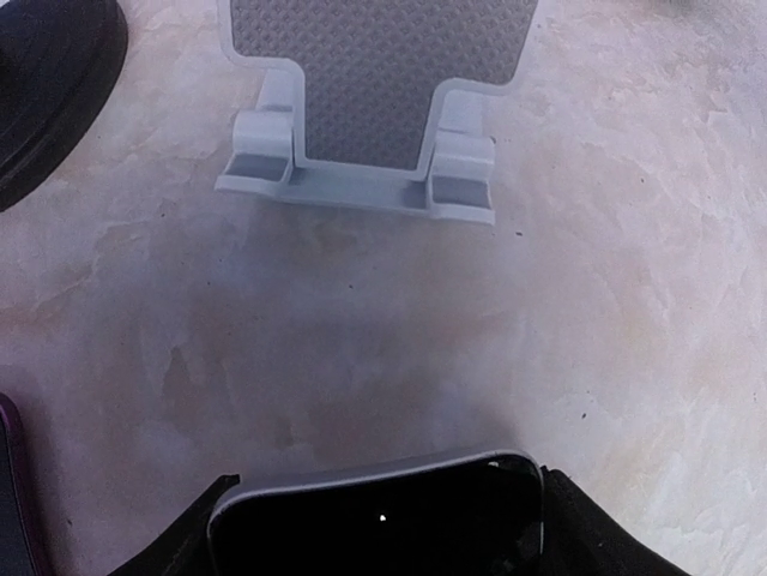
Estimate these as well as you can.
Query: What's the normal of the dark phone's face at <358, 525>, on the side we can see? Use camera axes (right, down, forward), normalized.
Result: [0.13, -0.12, -0.99]
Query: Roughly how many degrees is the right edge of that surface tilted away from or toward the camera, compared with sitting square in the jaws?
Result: 8 degrees away from the camera
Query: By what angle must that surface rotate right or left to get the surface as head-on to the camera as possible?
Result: turn it 4 degrees left
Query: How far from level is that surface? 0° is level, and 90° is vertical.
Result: 6 degrees
